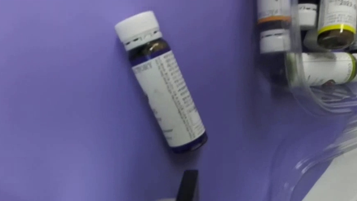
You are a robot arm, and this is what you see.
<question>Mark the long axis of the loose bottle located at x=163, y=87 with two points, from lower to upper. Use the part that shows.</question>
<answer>x=192, y=150 and x=130, y=16</answer>
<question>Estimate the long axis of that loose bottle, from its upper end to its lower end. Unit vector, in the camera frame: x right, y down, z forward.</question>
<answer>(0.40, 0.91, 0.12)</answer>
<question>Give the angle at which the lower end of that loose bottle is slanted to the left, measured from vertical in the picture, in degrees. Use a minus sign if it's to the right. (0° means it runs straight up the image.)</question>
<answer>-25</answer>
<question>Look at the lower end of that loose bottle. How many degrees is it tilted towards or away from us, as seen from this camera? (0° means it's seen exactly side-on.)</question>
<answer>4 degrees away</answer>
